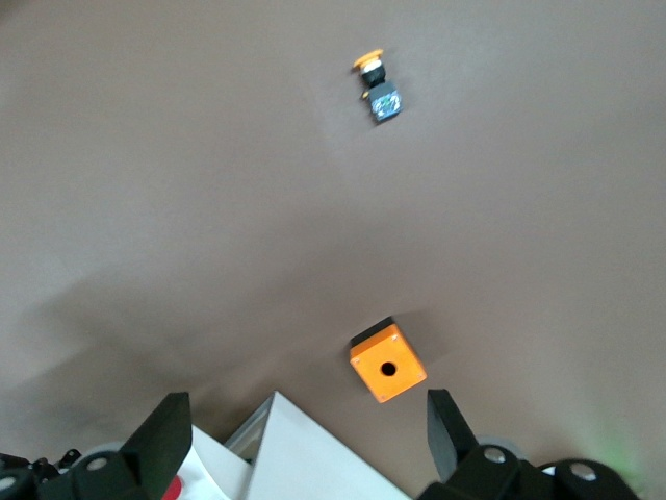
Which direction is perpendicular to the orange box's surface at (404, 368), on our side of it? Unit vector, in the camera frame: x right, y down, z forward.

[-0.03, 0.23, -0.97]

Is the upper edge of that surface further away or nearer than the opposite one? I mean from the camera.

Nearer

